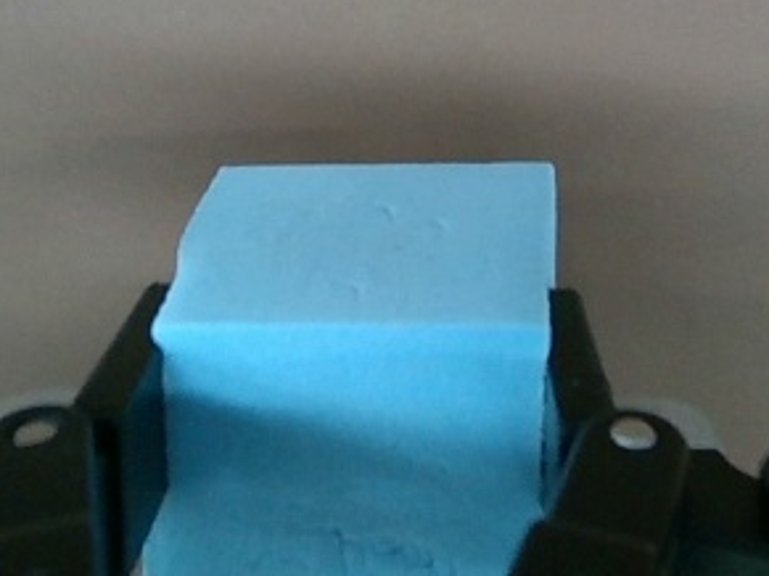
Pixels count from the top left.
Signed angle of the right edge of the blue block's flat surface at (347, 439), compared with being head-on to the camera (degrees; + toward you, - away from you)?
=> 5
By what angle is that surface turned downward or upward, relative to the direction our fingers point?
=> 2 degrees down.
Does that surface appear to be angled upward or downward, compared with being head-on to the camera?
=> Down.
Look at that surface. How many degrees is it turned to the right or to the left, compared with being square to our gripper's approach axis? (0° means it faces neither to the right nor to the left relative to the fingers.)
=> 1 degree left.
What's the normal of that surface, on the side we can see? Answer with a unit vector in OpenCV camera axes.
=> x=-0.05, y=0.43, z=-0.90
